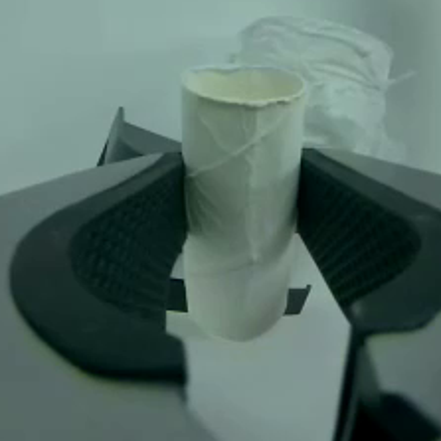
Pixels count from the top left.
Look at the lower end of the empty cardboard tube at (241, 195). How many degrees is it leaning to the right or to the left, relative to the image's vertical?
Left by 2 degrees

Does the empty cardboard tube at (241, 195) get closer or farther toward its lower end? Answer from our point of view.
Farther

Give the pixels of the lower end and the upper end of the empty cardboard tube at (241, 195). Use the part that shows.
(234, 341) and (246, 66)

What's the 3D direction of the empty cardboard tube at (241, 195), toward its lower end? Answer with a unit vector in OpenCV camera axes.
(0.00, 0.71, 0.70)

